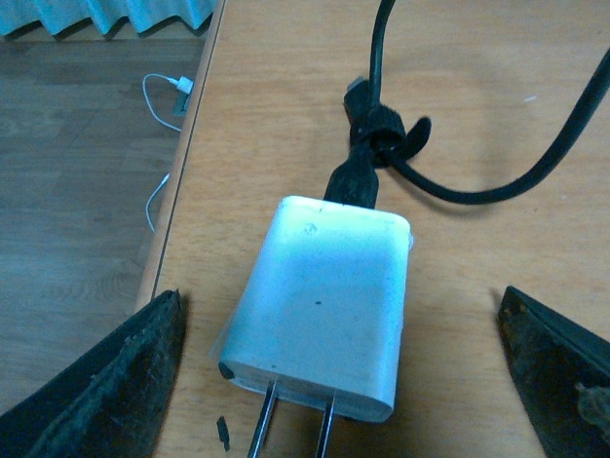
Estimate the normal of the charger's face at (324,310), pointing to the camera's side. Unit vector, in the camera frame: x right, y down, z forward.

[-0.02, -0.60, -0.80]

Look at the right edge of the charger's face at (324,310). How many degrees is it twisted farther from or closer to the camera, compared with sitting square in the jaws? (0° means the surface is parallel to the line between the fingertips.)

3° closer.

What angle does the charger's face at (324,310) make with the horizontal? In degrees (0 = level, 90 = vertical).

1°.

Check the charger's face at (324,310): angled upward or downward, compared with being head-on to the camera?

Up.

